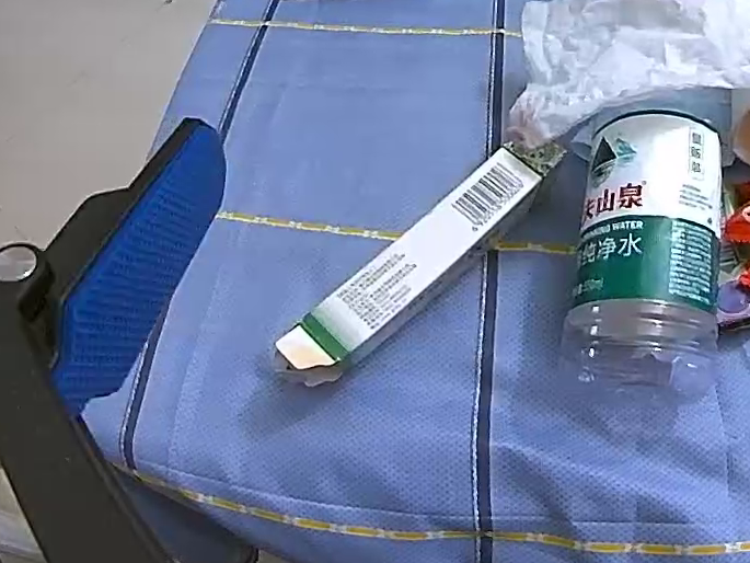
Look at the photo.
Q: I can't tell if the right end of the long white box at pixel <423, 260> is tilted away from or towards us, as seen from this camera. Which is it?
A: Away.
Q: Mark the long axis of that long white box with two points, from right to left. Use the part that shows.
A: <547, 135> and <294, 377>
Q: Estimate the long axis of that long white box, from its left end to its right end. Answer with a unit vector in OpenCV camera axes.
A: (0.71, -0.68, 0.20)
